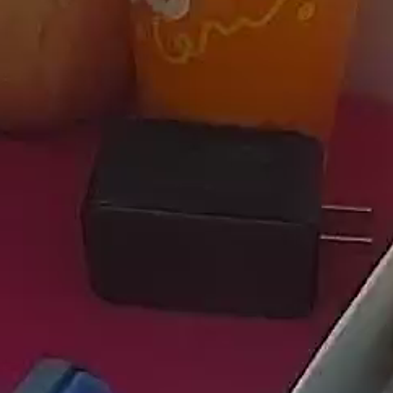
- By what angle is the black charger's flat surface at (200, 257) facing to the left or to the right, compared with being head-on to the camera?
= 9 degrees left.
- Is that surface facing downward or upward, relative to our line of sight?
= Down.
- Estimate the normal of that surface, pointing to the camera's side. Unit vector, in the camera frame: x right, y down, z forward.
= [-0.13, 0.62, -0.77]
